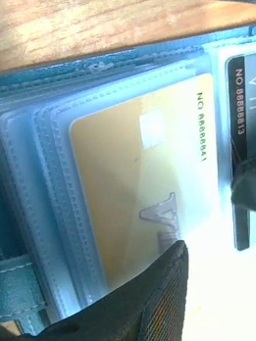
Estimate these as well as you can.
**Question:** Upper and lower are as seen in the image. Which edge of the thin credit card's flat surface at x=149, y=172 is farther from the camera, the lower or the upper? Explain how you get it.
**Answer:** Normal (right, down, forward): [0.46, 0.33, -0.82]
Result: Lower.

